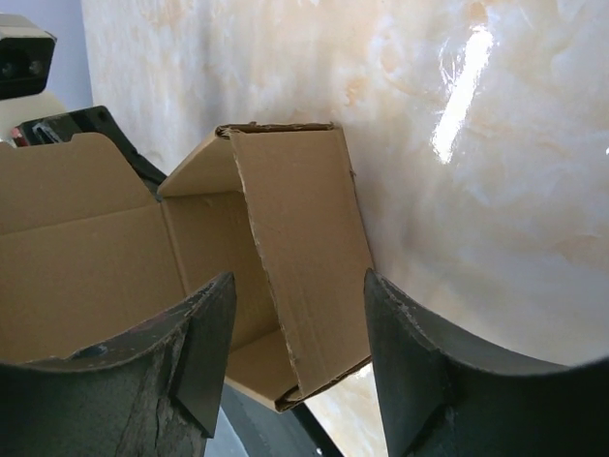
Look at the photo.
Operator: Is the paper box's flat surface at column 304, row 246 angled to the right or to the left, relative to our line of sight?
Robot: to the right
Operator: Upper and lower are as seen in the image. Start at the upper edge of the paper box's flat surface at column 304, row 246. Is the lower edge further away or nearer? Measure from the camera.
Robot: nearer
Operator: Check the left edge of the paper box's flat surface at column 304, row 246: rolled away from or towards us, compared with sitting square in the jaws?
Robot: towards us
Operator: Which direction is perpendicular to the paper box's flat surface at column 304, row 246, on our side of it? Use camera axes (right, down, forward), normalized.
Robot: [0.57, -0.18, -0.80]
